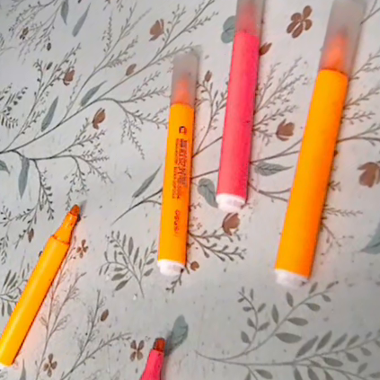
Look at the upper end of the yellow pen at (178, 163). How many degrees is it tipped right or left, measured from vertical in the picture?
4 degrees right
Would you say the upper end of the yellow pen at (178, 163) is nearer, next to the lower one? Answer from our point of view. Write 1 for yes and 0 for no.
0
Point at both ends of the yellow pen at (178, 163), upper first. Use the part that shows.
(186, 49) and (171, 276)
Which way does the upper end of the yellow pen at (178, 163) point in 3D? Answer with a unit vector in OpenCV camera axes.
(0.06, -0.91, 0.40)
